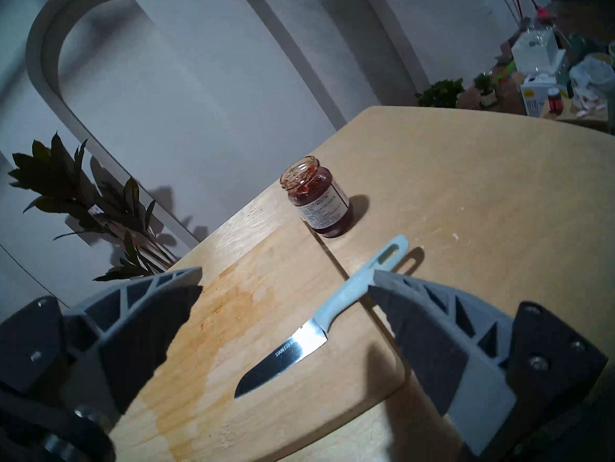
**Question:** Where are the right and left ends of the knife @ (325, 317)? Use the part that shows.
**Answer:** (404, 236) and (235, 399)

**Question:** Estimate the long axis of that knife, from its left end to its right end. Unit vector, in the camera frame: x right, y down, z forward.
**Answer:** [0.71, -0.71, 0.01]

